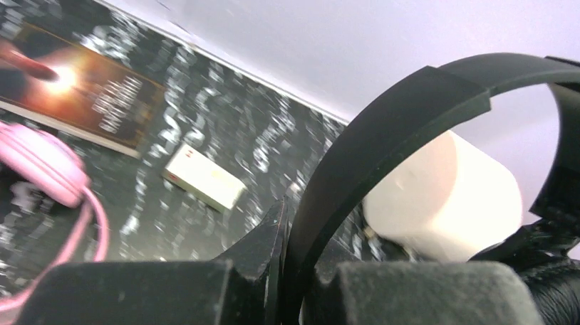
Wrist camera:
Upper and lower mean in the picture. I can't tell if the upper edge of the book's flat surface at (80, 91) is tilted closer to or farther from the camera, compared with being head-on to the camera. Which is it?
farther

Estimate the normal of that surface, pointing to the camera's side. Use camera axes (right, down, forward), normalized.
x=0.54, y=-0.43, z=-0.73

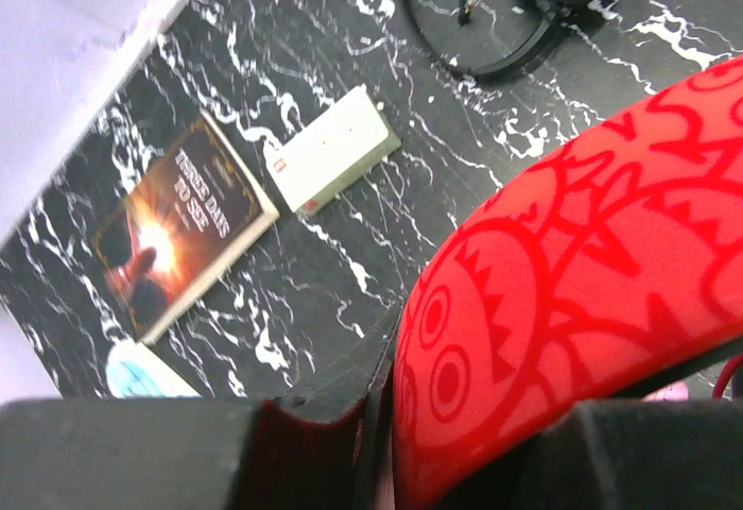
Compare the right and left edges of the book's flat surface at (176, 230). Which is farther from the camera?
left

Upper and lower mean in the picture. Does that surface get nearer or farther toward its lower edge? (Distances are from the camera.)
nearer

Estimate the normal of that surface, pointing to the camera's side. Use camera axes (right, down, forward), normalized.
x=-0.47, y=-0.07, z=-0.88

